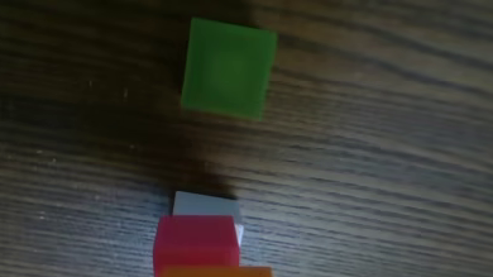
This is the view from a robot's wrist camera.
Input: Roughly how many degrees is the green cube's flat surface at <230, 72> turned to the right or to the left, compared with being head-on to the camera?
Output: 2 degrees right
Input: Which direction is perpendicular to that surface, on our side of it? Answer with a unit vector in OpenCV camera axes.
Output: (0.07, 0.17, -0.98)
